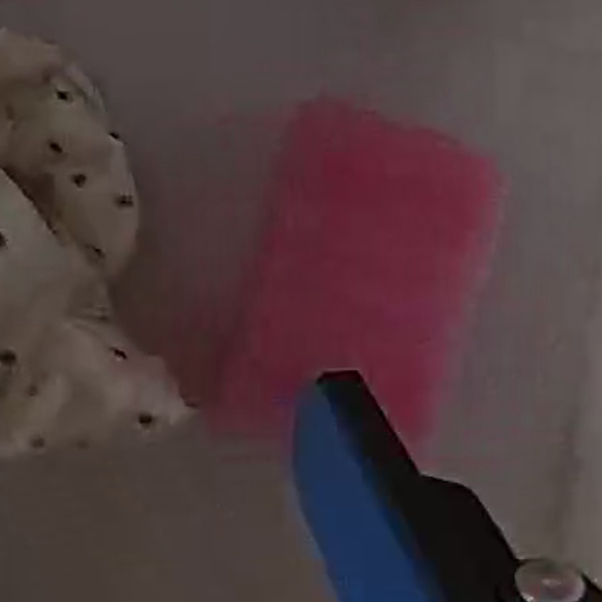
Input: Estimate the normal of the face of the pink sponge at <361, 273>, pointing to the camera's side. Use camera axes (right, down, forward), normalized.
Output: x=0.22, y=0.03, z=-0.97
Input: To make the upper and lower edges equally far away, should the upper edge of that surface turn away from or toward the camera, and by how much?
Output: 0°
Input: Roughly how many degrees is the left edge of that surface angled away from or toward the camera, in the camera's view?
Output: Toward the camera by 16°
